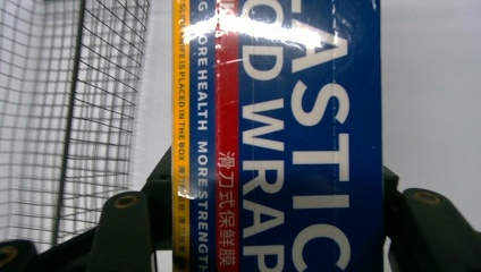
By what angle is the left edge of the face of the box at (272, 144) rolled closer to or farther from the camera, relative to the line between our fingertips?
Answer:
Farther from the camera by 2°
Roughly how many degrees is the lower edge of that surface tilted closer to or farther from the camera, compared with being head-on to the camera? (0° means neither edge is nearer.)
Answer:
Farther from the camera by 3°
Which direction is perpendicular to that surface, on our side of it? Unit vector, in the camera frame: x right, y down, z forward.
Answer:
x=-0.02, y=0.02, z=-1.00
